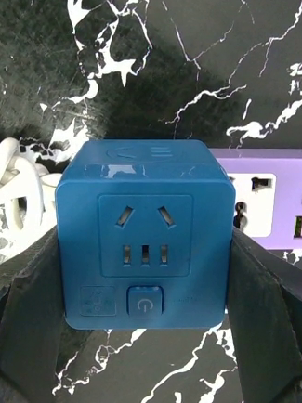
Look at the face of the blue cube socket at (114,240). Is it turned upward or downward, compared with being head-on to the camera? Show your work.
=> Normal (right, down, forward): [0.01, 0.34, -0.94]
Result: Downward.
